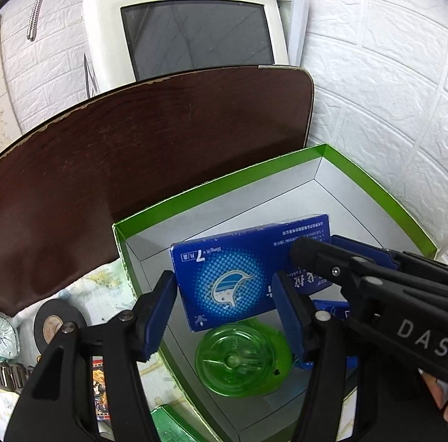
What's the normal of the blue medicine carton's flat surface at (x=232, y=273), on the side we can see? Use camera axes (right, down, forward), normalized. x=0.24, y=-0.06, z=-0.97
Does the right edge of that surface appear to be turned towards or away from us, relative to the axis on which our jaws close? Away.
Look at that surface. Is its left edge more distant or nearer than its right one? Nearer.
